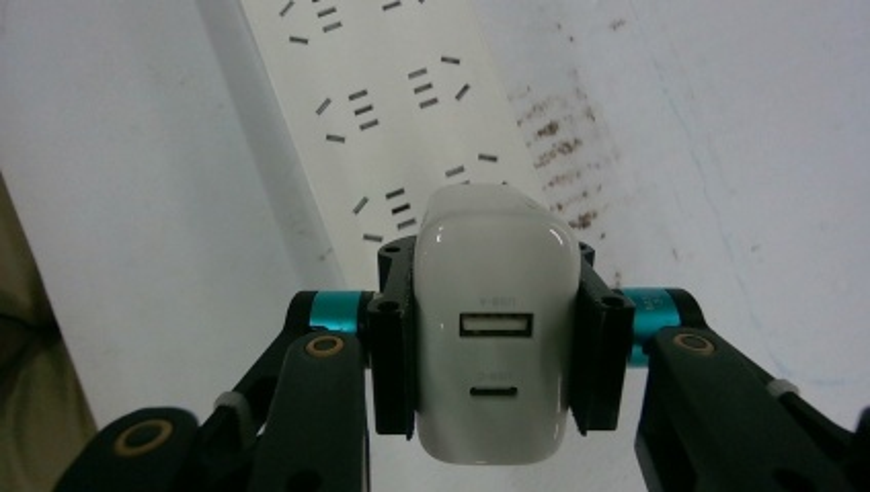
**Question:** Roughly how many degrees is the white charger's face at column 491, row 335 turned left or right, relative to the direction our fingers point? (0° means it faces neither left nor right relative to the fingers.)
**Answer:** 0 degrees

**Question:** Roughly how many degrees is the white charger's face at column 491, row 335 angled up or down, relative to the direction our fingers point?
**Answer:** 6 degrees up

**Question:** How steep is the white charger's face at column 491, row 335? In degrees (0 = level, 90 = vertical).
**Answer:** 13 degrees

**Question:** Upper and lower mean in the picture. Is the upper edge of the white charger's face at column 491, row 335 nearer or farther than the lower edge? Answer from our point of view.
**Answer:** Nearer

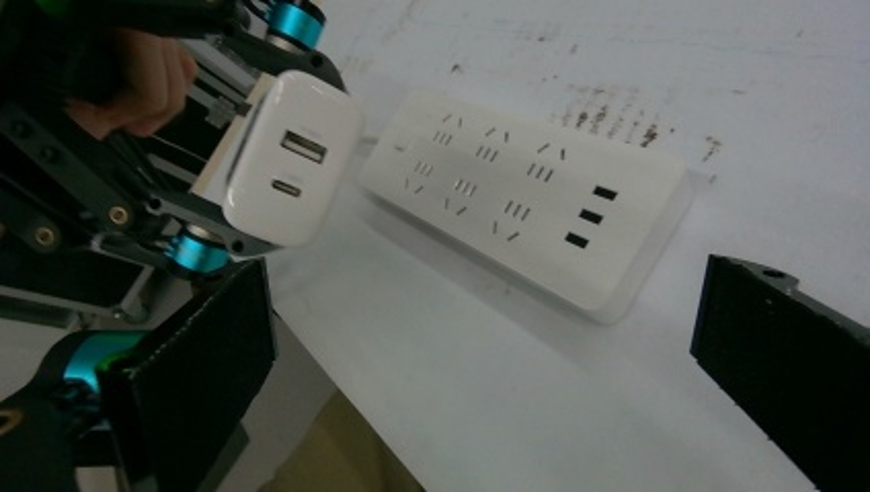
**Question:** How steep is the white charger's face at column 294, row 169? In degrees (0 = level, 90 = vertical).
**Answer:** 65 degrees

